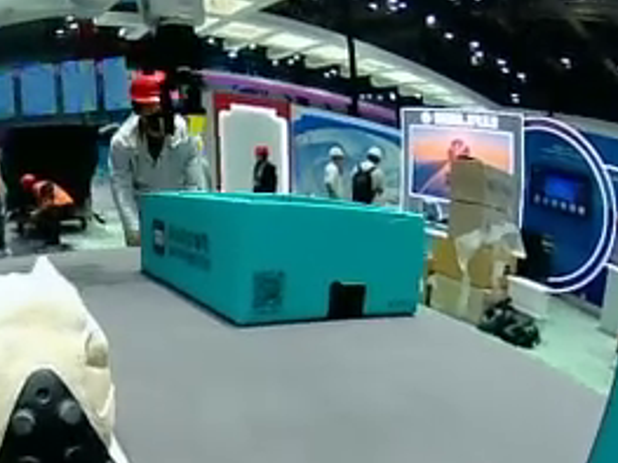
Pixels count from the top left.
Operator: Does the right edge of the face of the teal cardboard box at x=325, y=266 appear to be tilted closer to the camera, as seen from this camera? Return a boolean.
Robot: false
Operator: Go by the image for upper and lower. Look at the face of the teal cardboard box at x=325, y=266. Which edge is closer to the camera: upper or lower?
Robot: upper
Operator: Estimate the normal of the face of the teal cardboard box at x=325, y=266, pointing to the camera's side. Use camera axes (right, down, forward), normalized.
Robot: x=0.59, y=0.10, z=-0.80
